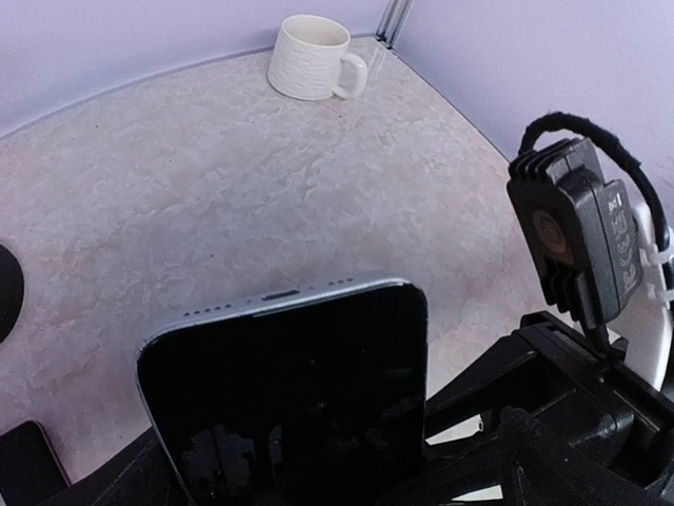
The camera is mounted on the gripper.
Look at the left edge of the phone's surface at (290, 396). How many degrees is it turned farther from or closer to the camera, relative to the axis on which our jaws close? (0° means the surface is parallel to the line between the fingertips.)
19° closer.
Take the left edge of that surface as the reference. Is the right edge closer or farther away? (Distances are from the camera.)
Farther away.
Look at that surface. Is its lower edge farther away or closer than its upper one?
Farther away.
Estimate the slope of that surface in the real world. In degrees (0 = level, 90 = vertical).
44°.
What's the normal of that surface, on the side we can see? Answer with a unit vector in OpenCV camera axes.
(0.33, 0.25, -0.91)
